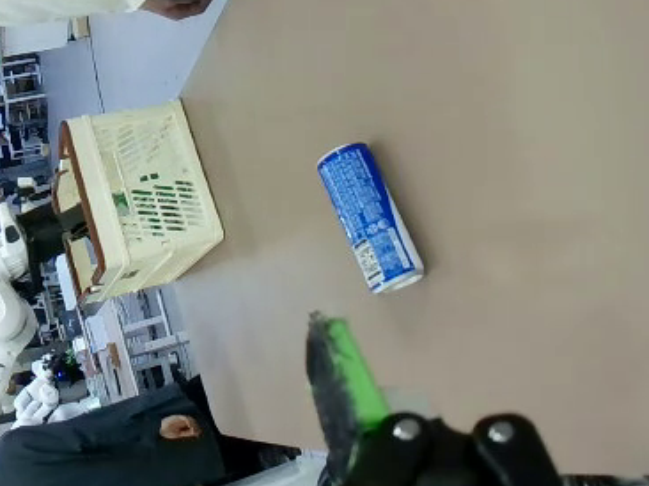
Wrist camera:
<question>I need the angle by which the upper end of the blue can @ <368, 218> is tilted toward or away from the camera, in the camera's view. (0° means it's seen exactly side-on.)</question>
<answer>Away by 14°</answer>
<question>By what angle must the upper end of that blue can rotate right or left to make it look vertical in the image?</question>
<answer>Turn it right by 23°</answer>
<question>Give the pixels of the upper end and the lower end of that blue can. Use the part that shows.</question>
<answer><337, 149> and <397, 288></answer>
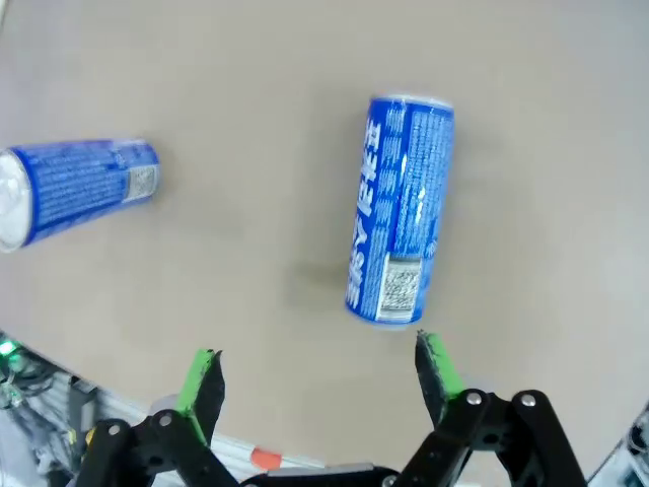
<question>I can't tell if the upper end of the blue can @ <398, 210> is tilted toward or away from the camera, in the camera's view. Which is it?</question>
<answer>Toward</answer>
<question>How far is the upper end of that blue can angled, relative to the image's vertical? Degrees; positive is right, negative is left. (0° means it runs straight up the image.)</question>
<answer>8</answer>
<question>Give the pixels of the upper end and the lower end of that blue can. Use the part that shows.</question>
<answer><411, 96> and <380, 323></answer>
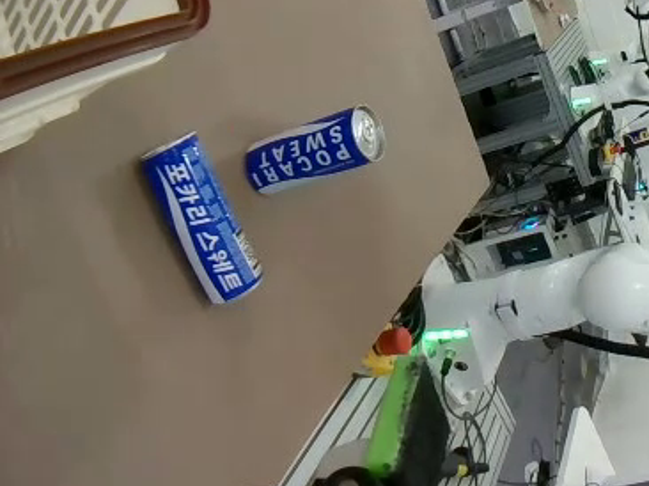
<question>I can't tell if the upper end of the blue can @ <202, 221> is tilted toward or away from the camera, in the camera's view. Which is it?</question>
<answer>Toward</answer>
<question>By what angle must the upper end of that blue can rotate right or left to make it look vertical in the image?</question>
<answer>Turn it right by 24°</answer>
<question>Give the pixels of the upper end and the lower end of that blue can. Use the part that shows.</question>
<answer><169, 142> and <238, 299></answer>
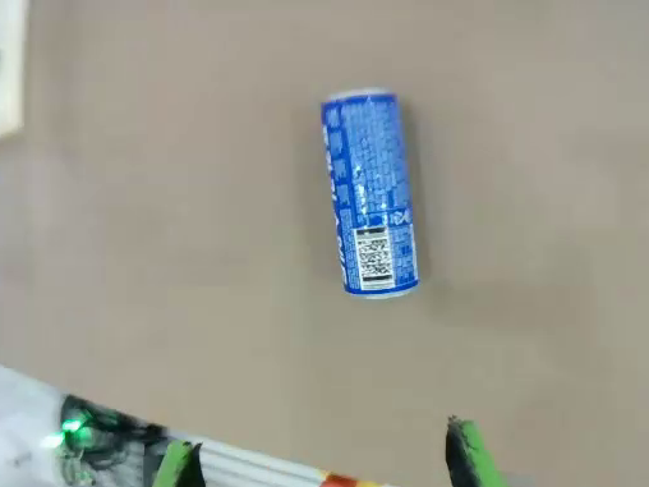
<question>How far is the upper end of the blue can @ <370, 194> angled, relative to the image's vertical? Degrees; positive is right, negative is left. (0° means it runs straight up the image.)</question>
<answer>-5</answer>
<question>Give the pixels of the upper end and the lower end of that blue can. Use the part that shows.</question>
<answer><360, 90> and <379, 298></answer>
